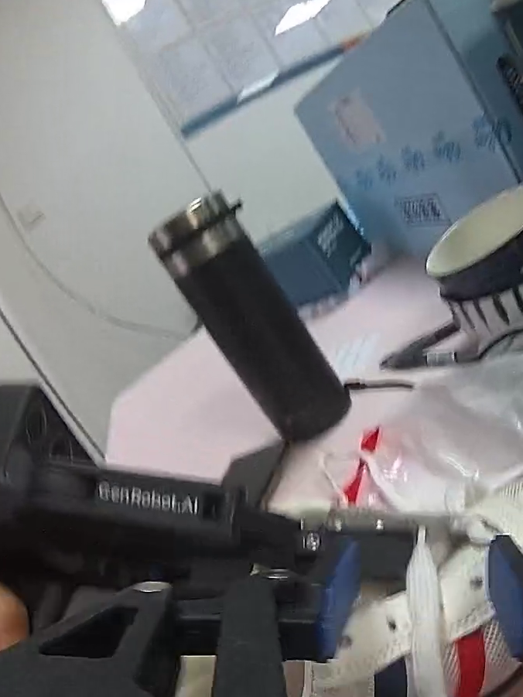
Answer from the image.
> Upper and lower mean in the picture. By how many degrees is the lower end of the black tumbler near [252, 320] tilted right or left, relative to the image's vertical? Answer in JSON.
{"direction": "right", "degrees": 33}
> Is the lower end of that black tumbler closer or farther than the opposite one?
Farther
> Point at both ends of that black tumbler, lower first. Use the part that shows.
[325, 430] and [183, 209]
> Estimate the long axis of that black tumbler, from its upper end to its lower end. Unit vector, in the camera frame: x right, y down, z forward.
(0.54, 0.82, 0.20)
